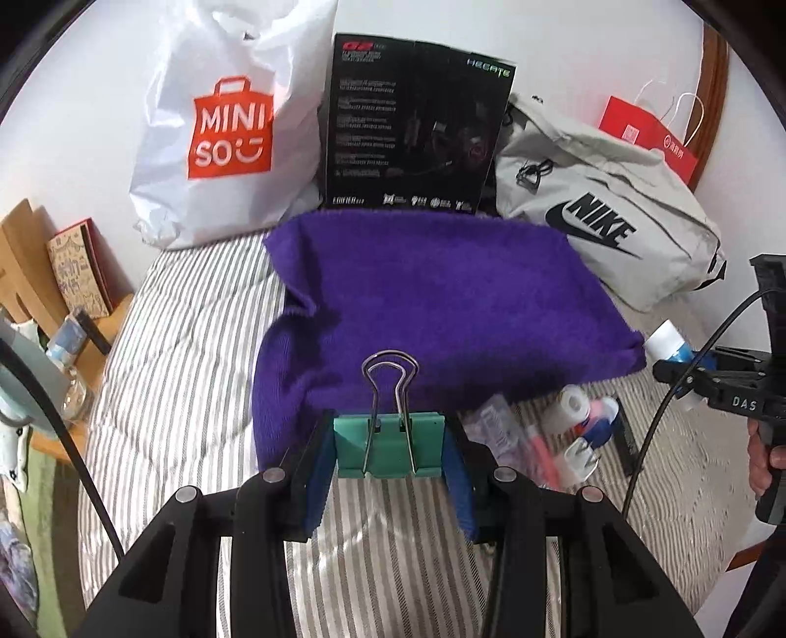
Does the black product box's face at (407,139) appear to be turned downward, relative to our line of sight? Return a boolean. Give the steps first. Normal (right, down, forward): (0.15, 0.74, -0.65)
Result: True
